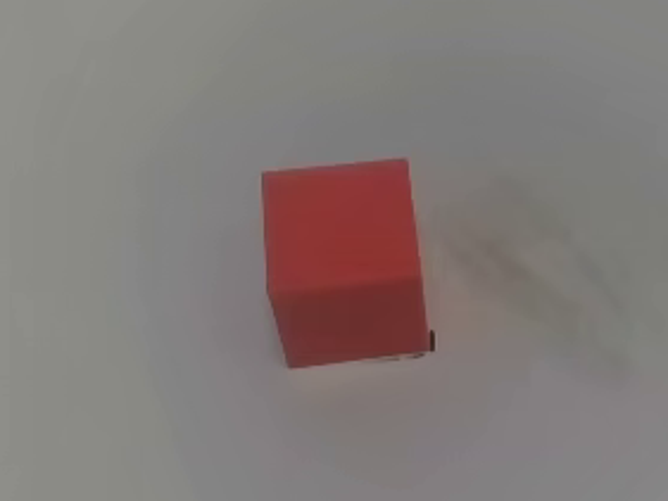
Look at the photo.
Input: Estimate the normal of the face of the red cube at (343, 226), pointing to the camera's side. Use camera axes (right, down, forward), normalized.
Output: (-0.11, -0.58, -0.81)
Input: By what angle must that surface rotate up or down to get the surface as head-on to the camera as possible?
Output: Turn it 36 degrees down.
